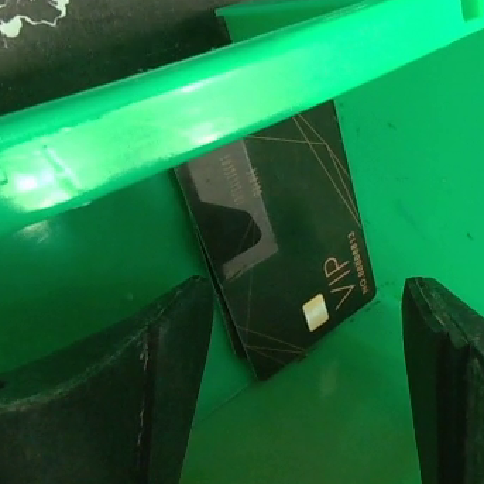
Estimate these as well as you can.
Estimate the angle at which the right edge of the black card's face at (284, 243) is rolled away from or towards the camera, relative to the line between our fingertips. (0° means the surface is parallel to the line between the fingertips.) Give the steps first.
Normal (right, down, forward): [0.50, 0.24, -0.83]
Line between the fingertips: [0.99, 0.00, -0.14]
Result: away from the camera by 38°

